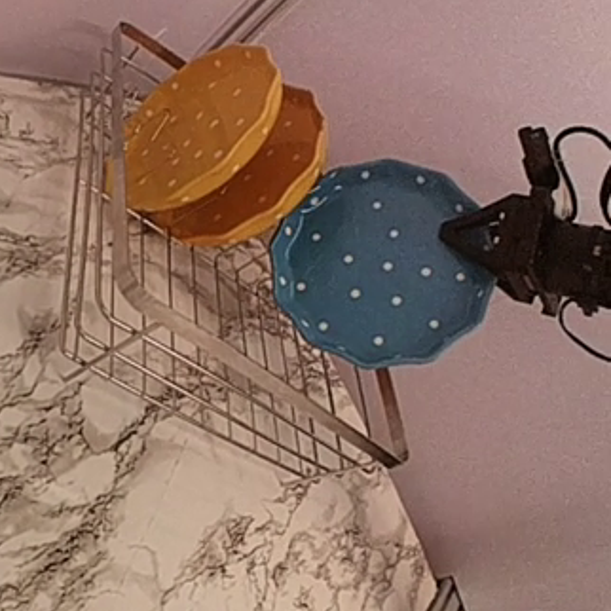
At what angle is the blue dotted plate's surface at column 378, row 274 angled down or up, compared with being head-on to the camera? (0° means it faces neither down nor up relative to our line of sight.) 30 deg up.
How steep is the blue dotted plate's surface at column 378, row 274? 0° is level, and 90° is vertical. 68 deg.
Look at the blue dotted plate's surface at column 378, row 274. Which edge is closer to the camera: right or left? The right edge.
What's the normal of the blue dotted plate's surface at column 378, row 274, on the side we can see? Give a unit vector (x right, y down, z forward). (-0.25, -0.45, -0.86)
